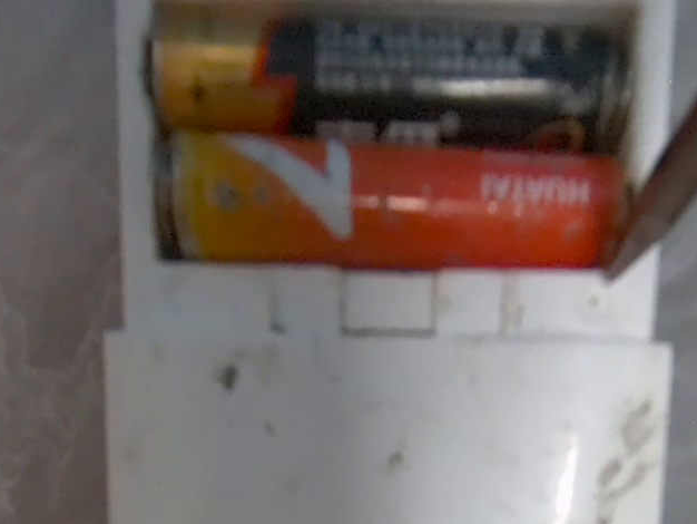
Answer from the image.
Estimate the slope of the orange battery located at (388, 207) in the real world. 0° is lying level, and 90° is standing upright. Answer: 24°
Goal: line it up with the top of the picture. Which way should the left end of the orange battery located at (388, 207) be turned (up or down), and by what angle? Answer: turn it down by 3°
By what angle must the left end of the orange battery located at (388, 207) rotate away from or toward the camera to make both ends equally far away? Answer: 0°
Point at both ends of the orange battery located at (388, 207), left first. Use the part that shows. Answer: (155, 195) and (619, 220)
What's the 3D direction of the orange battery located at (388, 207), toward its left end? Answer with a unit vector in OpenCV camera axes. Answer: [-1.00, -0.04, 0.05]
